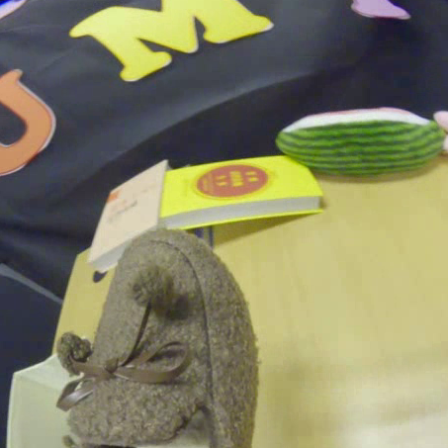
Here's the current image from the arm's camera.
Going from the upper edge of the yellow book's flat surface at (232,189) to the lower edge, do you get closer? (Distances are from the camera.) yes
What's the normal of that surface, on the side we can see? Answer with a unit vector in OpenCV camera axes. [-0.16, -0.75, -0.64]
